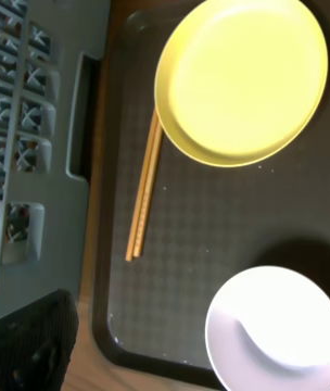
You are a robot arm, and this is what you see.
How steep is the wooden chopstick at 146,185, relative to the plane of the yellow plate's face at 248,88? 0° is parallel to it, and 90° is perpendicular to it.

0 deg

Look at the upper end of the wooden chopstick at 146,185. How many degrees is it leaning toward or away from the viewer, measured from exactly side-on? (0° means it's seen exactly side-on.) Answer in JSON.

{"direction": "toward", "degrees": 2}

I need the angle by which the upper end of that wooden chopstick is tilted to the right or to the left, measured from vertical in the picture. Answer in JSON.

{"direction": "right", "degrees": 10}

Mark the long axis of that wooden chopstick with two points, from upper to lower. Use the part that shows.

159,111 and 132,261

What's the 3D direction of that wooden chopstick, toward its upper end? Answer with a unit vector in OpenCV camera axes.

(0.17, -0.98, -0.04)

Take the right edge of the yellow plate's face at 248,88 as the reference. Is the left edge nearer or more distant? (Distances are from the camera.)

More distant

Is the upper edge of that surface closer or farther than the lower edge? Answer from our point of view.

Farther

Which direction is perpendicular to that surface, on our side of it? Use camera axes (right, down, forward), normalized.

(-0.56, -0.07, -0.83)

